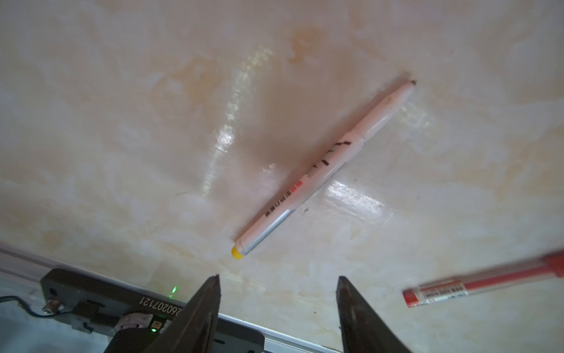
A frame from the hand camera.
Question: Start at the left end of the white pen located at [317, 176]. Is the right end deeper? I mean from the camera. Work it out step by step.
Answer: Ends: right [415, 82]; left [233, 255]
Axis, left to right (right, down, forward): (0.67, -0.65, -0.35)
Result: no

